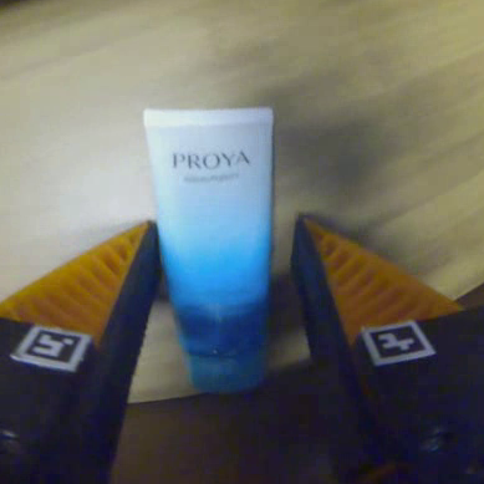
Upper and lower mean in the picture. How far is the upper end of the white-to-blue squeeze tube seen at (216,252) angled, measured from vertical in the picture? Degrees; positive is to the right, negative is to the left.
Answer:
-5
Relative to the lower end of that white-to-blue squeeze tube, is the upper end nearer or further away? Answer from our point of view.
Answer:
Nearer
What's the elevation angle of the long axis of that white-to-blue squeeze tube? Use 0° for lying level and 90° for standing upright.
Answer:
14 degrees
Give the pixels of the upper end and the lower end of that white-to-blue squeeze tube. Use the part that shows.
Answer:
(204,108) and (231,391)
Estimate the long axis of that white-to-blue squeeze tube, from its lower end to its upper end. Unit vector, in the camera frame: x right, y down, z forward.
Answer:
(-0.05, -0.88, -0.47)
